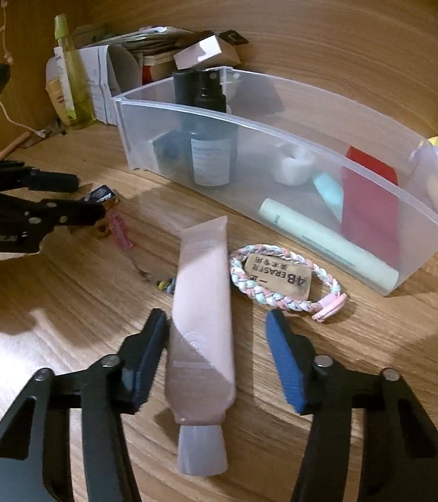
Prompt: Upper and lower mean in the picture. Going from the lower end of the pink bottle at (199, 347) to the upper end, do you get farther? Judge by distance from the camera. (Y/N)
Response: Y

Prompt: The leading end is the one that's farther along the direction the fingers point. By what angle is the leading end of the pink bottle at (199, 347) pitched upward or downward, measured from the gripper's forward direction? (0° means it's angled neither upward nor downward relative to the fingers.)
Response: Up by 36°.

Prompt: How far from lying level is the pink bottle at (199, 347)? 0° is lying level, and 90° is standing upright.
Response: 3°.

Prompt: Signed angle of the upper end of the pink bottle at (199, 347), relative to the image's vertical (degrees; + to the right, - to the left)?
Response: 2

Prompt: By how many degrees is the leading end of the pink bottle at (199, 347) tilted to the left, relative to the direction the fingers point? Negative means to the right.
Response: 0

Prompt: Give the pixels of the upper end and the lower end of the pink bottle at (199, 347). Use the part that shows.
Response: (205, 215) and (196, 475)

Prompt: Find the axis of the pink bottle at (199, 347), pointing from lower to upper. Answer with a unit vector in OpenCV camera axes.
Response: x=-0.01, y=-0.76, z=0.65

